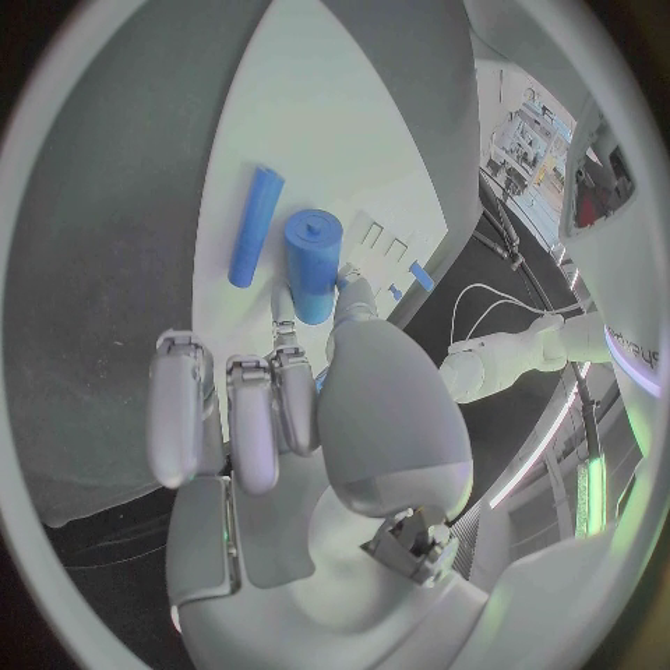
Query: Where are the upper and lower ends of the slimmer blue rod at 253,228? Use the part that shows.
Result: 271,169 and 238,287
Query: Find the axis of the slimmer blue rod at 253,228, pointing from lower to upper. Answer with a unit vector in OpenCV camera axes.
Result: [0.49, -0.70, -0.52]
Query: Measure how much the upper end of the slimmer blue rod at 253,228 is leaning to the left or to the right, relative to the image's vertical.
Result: To the right by 16 degrees
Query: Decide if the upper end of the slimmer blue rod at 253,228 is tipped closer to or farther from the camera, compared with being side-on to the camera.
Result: Closer to the camera
